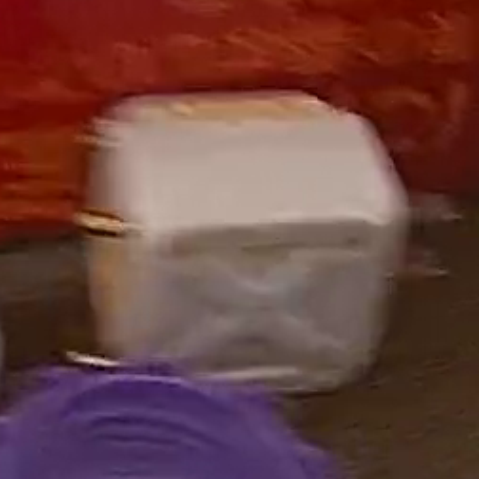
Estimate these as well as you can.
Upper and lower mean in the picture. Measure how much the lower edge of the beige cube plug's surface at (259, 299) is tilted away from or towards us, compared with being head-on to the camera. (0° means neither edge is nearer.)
42° away from us.
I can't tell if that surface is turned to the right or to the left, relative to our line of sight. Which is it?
To the right.
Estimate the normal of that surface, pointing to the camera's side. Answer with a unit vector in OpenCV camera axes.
x=0.23, y=0.62, z=-0.75
